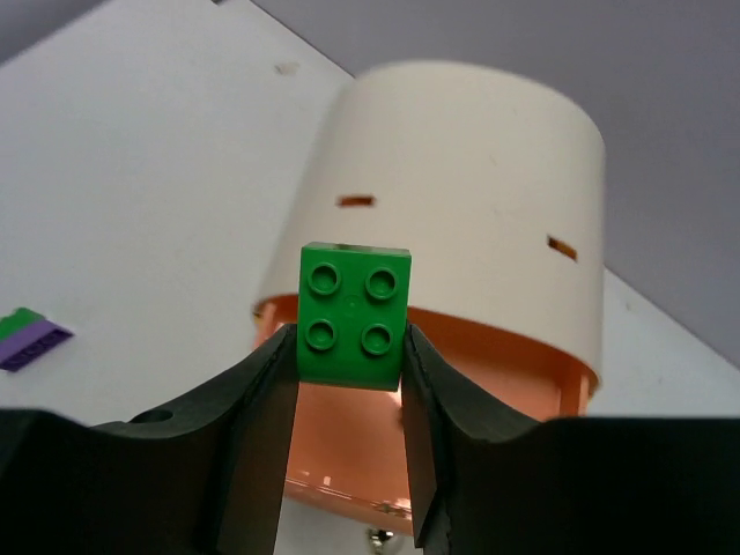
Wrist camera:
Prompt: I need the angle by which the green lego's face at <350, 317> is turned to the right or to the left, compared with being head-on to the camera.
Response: Left by 4 degrees

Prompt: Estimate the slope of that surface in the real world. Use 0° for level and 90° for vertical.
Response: 23 degrees

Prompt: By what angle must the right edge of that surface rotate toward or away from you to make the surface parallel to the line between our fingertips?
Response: Turn it away from me by 2 degrees

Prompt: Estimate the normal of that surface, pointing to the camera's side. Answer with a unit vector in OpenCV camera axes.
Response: x=-0.03, y=0.02, z=-1.00

